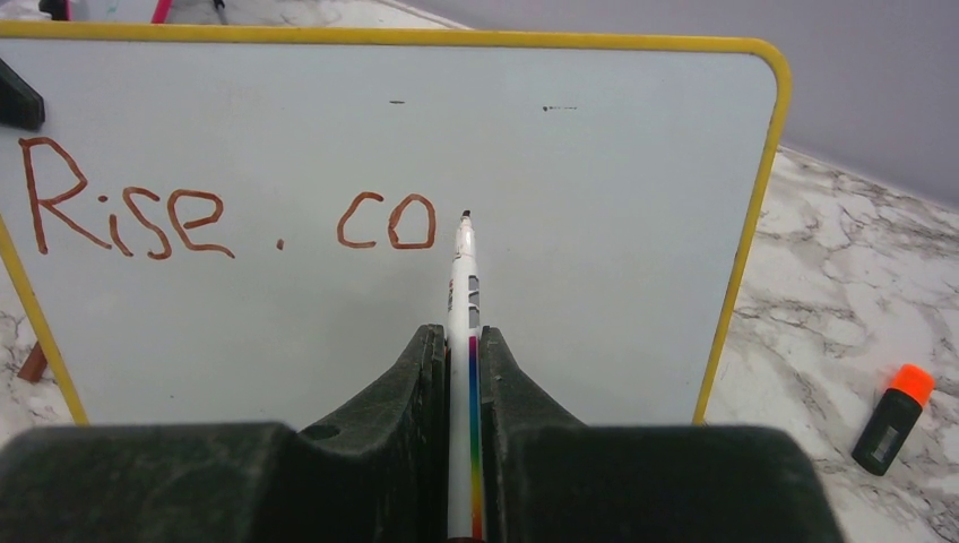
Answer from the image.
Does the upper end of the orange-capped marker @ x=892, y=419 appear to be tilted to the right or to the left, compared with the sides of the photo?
Right
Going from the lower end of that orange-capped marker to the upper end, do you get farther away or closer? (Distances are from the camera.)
Farther away
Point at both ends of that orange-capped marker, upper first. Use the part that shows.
x=921, y=368 and x=864, y=469
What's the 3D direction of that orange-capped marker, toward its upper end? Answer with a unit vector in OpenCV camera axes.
(0.71, -0.60, 0.37)
